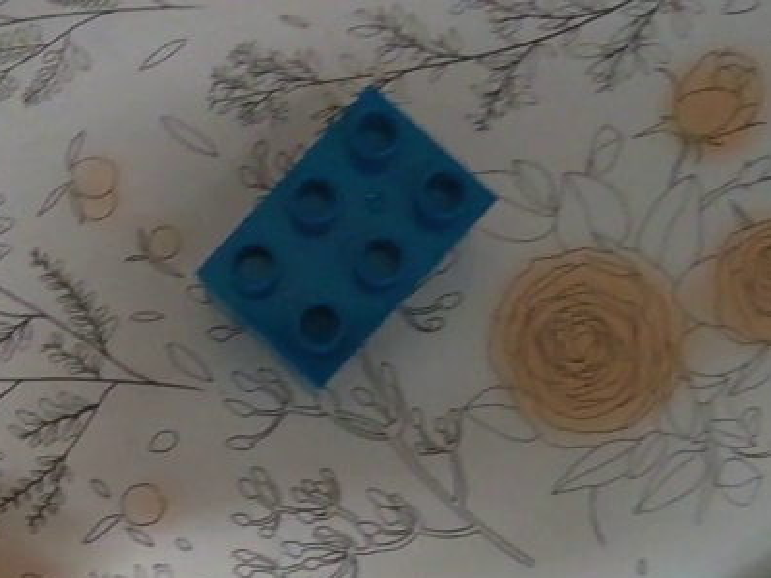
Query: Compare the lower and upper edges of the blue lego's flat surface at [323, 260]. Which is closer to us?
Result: The lower edge
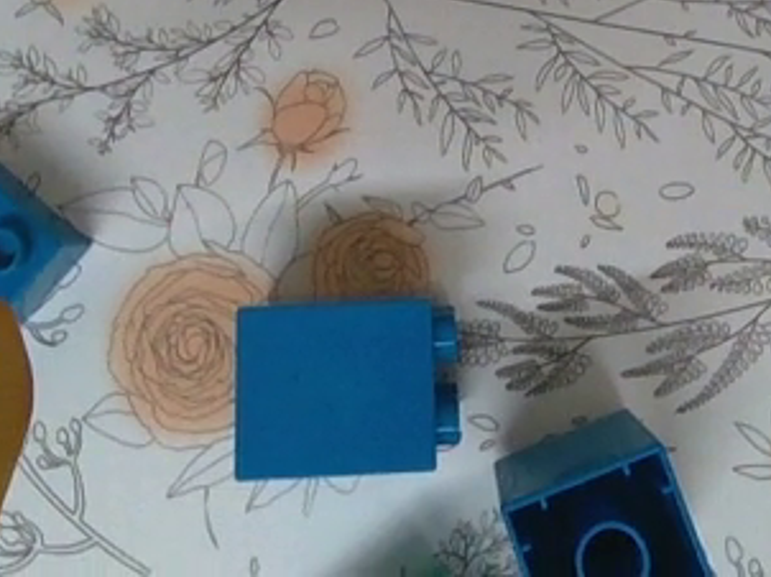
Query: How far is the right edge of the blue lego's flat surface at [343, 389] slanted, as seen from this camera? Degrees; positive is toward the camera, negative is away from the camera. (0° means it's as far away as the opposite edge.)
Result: 6
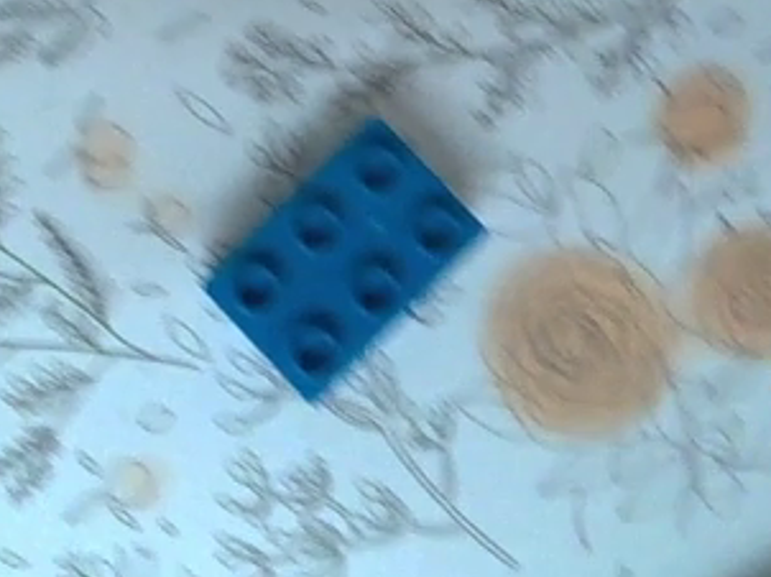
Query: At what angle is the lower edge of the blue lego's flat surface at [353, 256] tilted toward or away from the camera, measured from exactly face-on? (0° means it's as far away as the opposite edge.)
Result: Away from the camera by 7 degrees
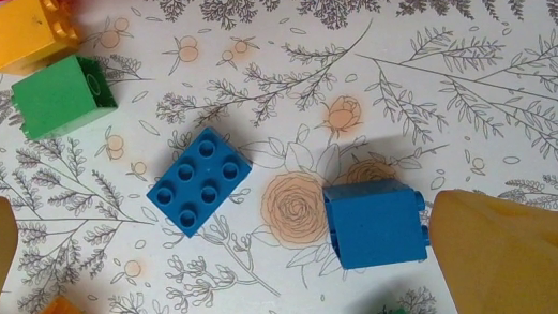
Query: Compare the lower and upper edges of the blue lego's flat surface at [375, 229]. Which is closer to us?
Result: The upper edge
